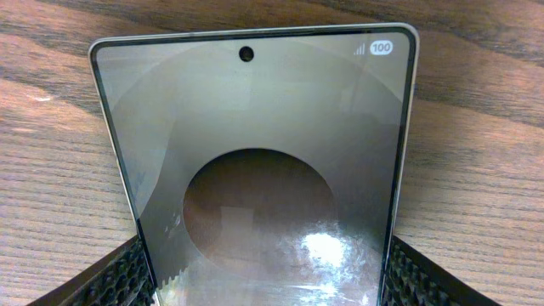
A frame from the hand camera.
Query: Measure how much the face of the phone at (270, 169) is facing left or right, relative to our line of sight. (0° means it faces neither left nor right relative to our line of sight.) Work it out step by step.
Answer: Normal (right, down, forward): (-0.05, 0.38, -0.93)
Result: 3 degrees left
